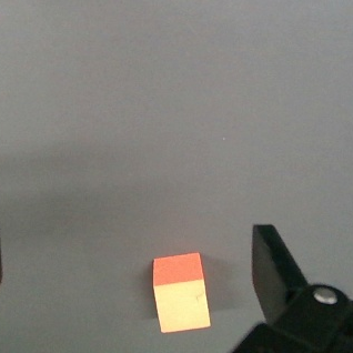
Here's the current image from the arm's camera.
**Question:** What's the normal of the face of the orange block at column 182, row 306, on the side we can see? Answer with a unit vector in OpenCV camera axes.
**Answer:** [0.03, 0.30, -0.95]

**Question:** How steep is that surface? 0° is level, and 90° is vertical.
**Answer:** 2 degrees

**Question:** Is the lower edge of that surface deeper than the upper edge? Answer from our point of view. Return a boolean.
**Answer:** True

